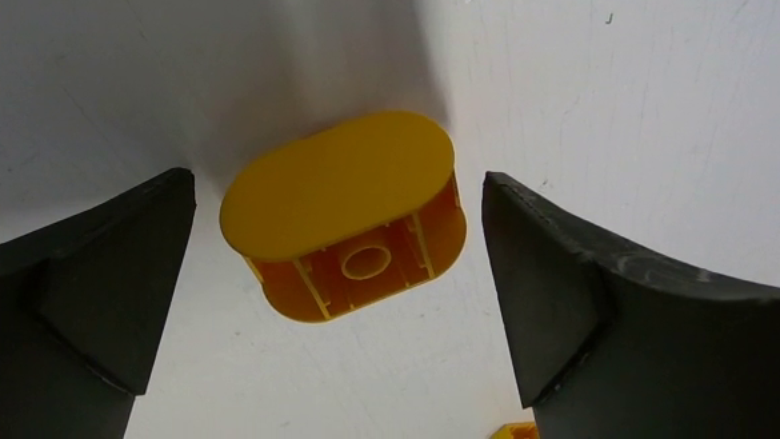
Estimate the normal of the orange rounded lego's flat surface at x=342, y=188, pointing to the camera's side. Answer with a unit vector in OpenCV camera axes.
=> x=-0.16, y=-0.63, z=-0.76
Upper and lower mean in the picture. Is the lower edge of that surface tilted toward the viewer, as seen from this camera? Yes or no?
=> Yes
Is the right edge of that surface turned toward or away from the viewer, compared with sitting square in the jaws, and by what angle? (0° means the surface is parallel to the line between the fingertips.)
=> 12° toward the viewer
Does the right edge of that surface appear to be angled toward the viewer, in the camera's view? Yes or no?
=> Yes
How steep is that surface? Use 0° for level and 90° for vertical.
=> 89°
